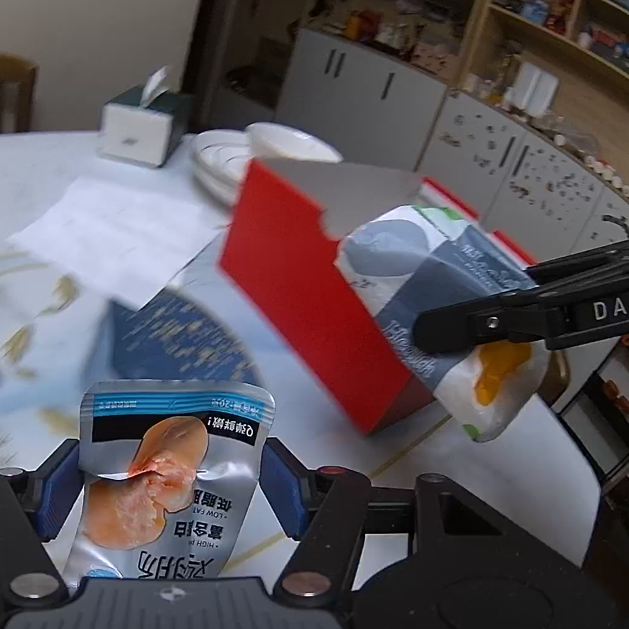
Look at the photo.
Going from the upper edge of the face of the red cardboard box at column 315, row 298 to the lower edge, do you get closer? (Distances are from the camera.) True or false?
false
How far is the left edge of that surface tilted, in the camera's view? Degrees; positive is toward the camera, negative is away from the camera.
-44
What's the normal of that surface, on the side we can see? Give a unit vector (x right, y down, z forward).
x=-0.69, y=0.15, z=-0.71
